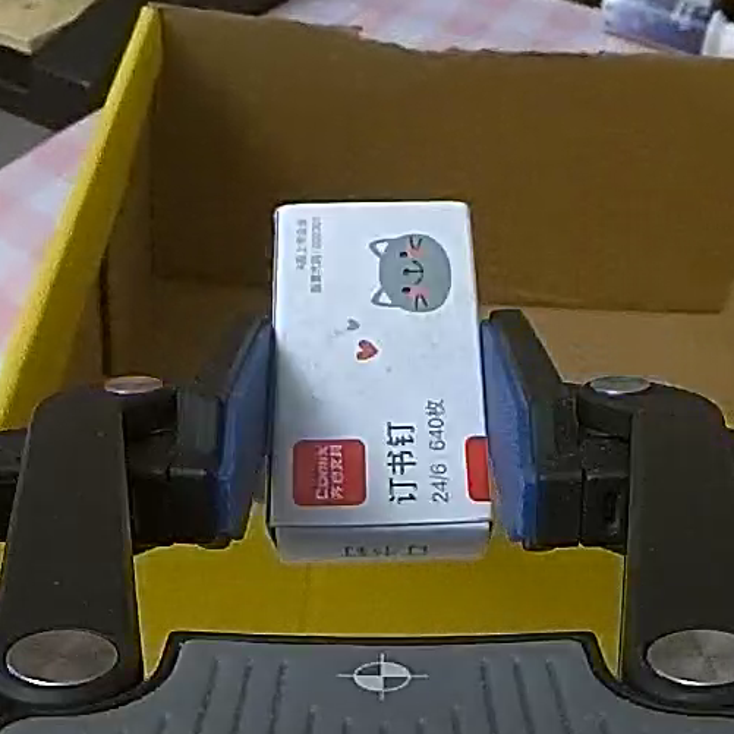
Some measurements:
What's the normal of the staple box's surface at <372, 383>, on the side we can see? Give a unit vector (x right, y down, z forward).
(-0.02, -0.50, -0.87)
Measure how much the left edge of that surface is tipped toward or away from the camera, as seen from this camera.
away by 1°
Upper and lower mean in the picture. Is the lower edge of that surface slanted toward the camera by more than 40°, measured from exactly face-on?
no
